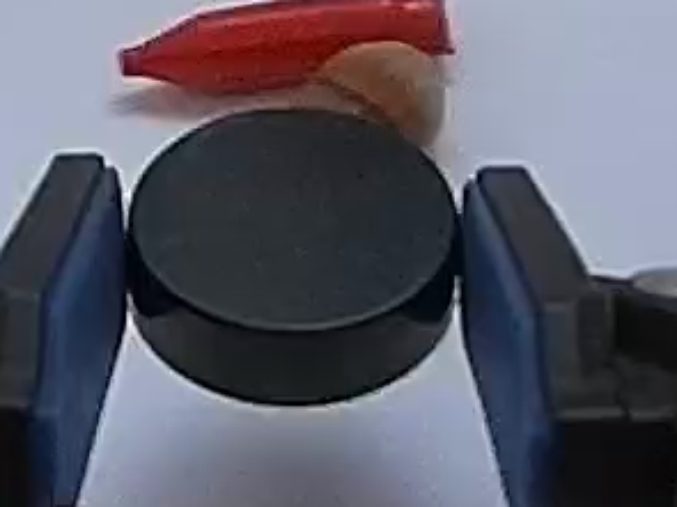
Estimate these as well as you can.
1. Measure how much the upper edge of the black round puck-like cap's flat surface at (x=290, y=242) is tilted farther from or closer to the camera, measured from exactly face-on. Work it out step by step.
Normal (right, down, forward): x=0.00, y=-0.69, z=-0.72
Result: Farther from the camera by 44°
